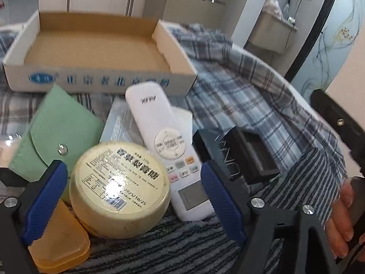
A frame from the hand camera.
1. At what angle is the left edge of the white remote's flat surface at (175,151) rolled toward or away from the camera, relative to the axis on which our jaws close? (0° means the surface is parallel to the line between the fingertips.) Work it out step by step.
Normal (right, down, forward): x=0.30, y=-0.39, z=-0.87
Line between the fingertips: x=0.97, y=-0.01, z=0.26
Result: Toward the camera by 4°.
